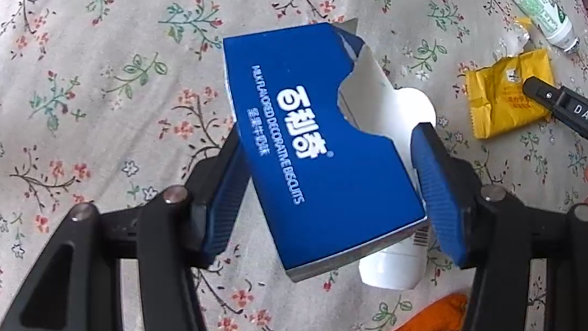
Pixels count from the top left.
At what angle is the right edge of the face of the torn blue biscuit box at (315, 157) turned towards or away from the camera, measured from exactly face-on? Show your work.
Normal (right, down, forward): (0.02, -0.34, -0.94)
Result: away by 4°

